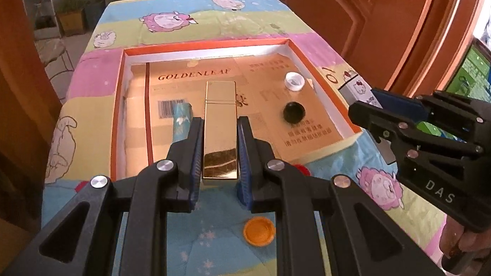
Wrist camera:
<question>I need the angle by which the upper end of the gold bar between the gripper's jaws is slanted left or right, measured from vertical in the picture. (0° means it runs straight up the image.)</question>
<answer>0°</answer>
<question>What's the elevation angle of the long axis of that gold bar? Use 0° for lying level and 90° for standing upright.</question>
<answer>14°</answer>
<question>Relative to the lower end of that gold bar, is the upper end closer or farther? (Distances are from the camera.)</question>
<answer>farther</answer>
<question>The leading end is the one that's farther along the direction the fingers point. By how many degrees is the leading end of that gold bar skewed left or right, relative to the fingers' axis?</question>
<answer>0°</answer>
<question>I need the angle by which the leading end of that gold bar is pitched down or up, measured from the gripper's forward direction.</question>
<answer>37° up</answer>
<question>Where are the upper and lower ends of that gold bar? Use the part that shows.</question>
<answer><220, 80> and <220, 184></answer>
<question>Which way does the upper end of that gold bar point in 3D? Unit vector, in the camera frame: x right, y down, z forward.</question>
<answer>(-0.06, -0.94, 0.33)</answer>
